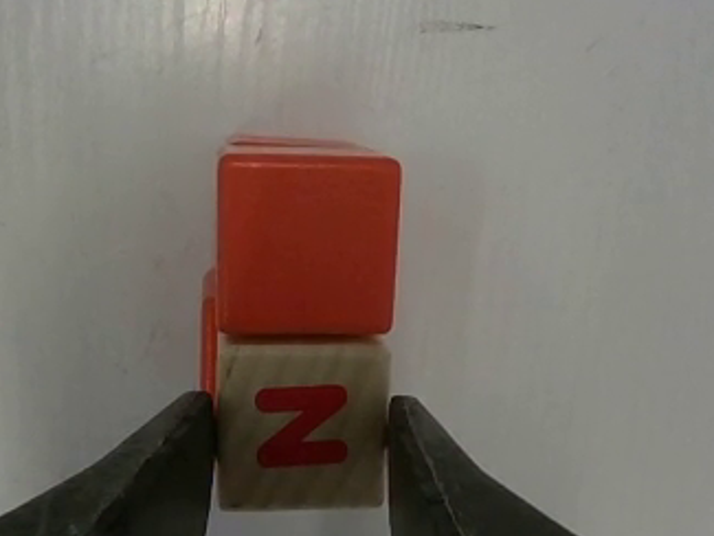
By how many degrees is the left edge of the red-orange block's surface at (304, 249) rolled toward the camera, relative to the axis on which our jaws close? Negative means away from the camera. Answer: 7
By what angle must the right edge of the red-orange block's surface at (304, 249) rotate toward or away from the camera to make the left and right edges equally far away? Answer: Turn it toward the camera by 5 degrees.
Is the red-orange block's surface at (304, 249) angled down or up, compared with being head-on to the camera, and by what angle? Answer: Down by 9 degrees.
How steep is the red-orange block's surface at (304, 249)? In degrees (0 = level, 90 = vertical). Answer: 1 degree.
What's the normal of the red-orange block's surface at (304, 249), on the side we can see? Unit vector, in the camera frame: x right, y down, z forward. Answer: x=0.14, y=0.18, z=-0.97
